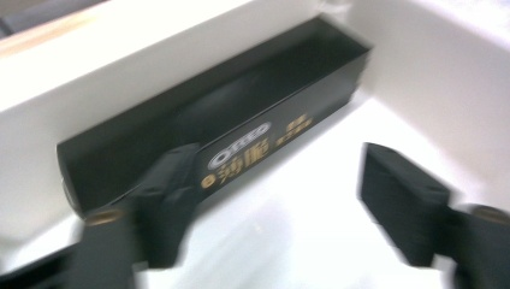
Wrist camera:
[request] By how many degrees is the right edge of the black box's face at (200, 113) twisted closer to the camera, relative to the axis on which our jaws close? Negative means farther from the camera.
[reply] 1
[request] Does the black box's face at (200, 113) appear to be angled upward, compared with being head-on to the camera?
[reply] Yes.
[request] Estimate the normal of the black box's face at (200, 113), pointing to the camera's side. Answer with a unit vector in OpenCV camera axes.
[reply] x=-0.02, y=-0.53, z=-0.85
